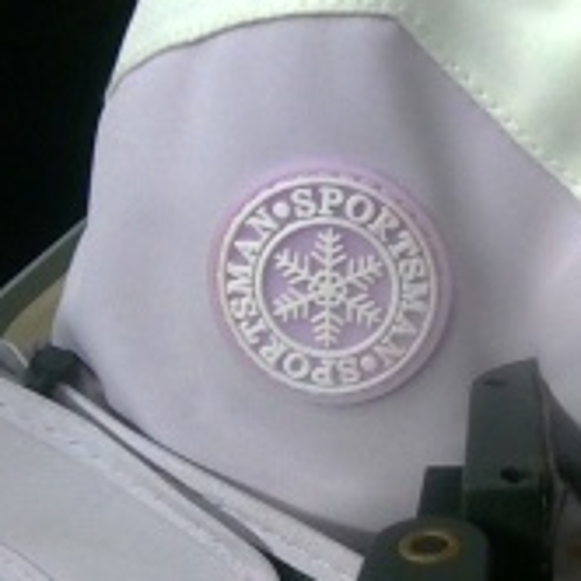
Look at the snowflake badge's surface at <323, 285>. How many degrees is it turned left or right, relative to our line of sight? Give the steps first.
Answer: Normal (right, down, forward): (-0.30, 0.17, -0.94)
Result: Left by 15 deg
